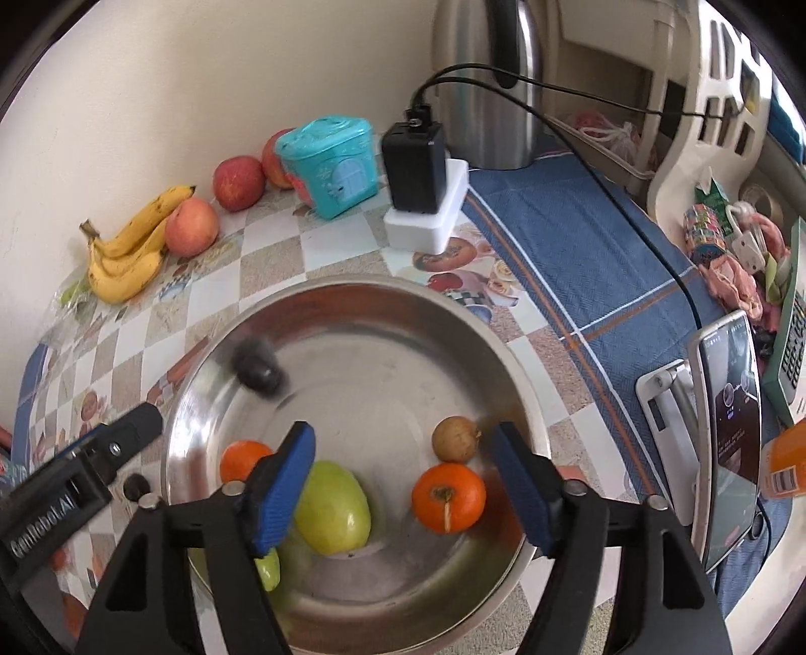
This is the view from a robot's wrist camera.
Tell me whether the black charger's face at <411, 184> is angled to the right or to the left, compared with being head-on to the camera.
Left

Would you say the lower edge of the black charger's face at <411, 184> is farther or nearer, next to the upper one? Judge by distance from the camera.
Farther

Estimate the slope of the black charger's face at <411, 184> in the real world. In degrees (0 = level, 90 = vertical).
89°

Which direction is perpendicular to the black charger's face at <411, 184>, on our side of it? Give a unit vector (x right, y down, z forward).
(-0.27, 0.85, -0.46)

